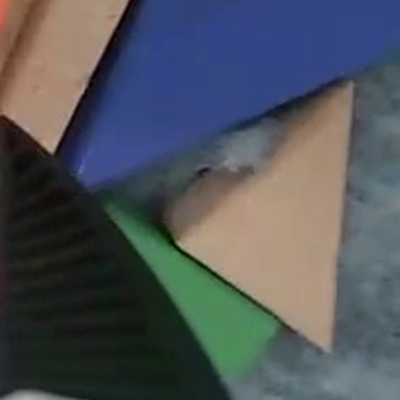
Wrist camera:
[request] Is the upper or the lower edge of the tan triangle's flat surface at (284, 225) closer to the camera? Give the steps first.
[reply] Normal (right, down, forward): [0.34, 0.51, -0.79]
Result: upper
